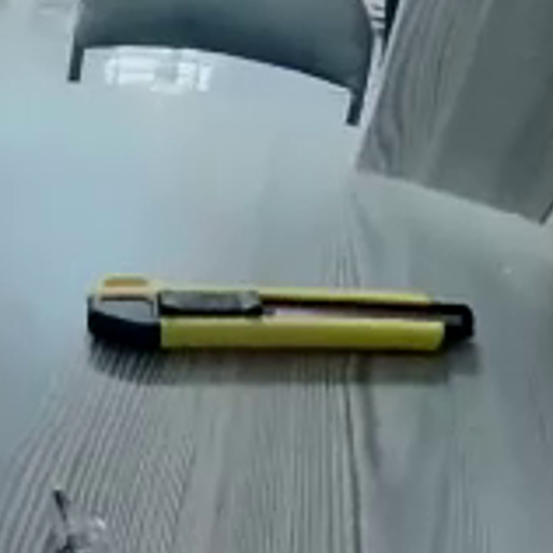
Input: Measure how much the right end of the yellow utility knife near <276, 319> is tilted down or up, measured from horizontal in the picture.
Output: 3° down
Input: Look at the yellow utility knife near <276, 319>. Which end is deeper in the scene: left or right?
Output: the right end
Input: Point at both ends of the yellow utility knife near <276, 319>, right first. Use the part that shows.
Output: <474, 331> and <89, 314>
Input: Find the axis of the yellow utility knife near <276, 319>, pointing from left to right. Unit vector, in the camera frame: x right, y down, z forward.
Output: x=0.94, y=0.06, z=0.33
